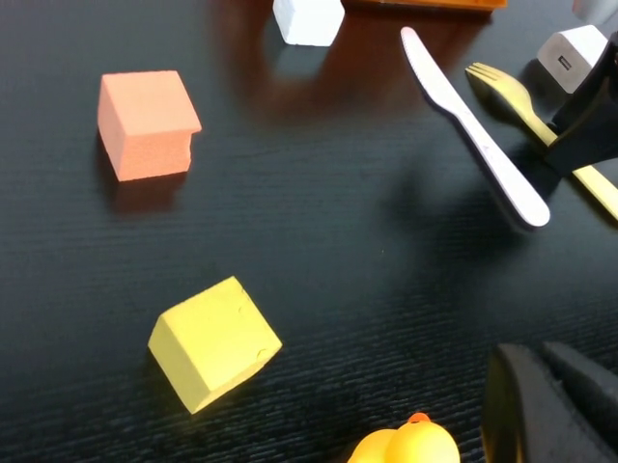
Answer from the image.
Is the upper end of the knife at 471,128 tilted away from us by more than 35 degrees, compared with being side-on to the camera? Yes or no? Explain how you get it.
Ends: upper 399,31; lower 544,224
Axis, lower to upper (right, down, forward): (-0.47, -0.81, 0.35)
Result: no
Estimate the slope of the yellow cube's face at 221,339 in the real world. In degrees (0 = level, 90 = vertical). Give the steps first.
Normal (right, down, forward): (0.37, -0.51, -0.78)
Up: (0.35, -0.52, -0.78)
Result: 1 degree
